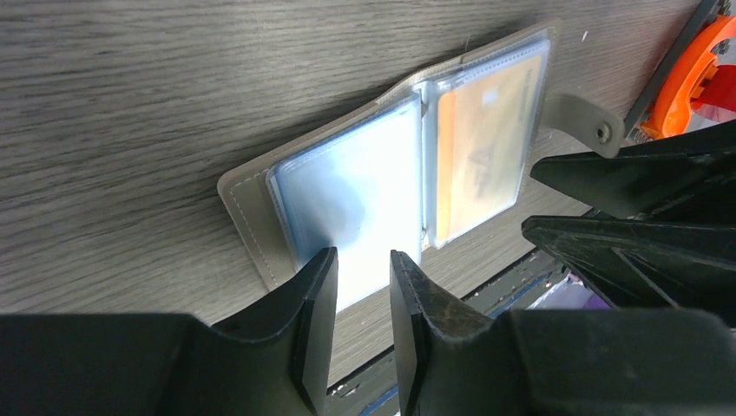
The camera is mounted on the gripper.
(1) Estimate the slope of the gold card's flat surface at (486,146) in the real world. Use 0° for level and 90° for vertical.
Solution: 3 degrees
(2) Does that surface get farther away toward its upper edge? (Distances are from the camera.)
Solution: No
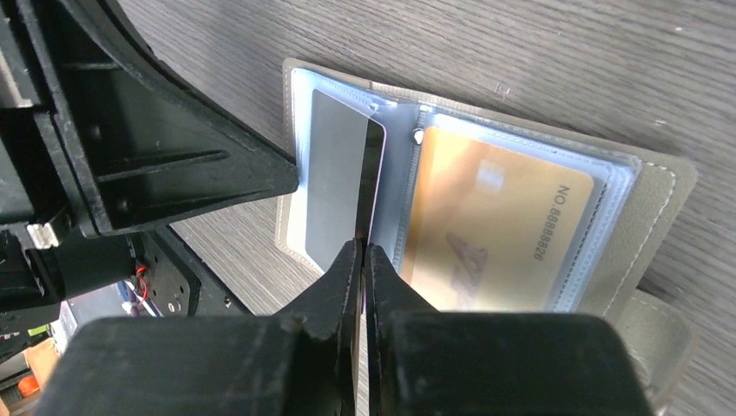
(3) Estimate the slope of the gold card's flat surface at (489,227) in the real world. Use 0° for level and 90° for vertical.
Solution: 1 degree
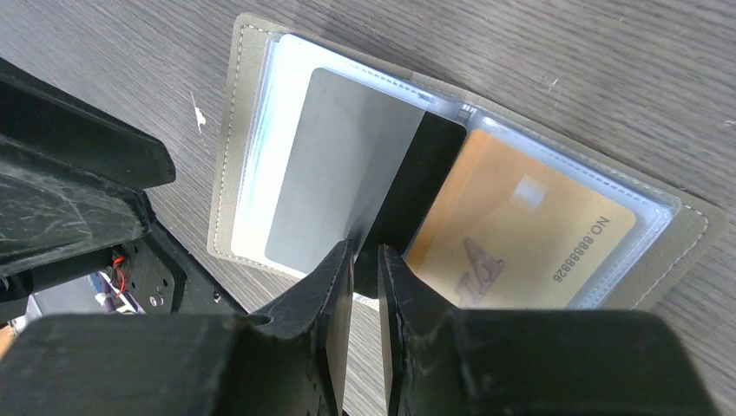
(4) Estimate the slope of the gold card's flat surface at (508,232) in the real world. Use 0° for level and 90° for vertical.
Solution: 3 degrees
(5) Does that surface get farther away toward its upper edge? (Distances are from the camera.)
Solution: No
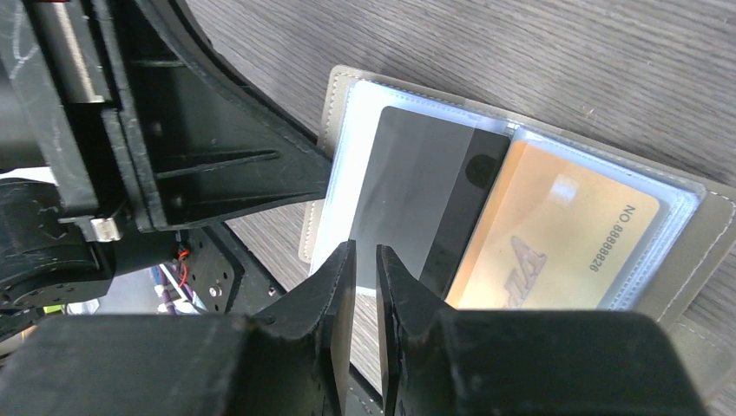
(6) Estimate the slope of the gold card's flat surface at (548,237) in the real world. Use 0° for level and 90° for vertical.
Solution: 15 degrees
